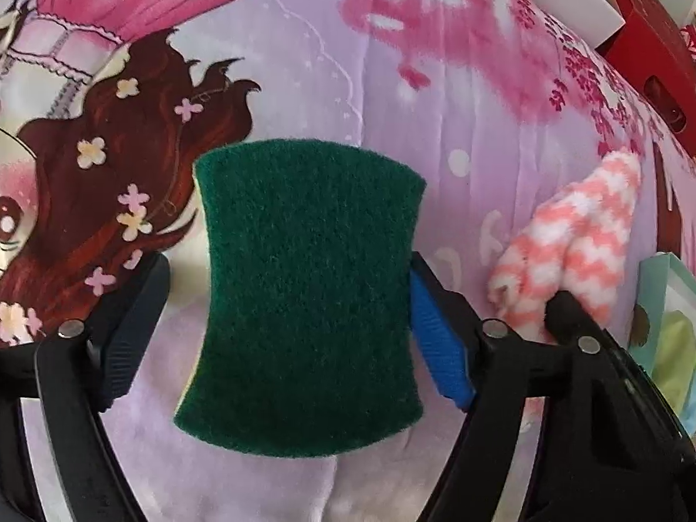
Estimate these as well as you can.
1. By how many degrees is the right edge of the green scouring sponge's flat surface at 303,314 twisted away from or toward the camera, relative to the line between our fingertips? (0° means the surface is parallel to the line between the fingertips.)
away from the camera by 8°
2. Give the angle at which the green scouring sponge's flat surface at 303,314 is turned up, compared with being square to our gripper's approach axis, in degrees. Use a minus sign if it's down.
35
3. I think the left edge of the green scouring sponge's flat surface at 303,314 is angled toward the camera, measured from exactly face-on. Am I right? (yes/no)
yes
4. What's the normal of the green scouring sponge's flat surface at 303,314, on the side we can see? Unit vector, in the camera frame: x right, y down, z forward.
[0.33, -0.07, -0.94]
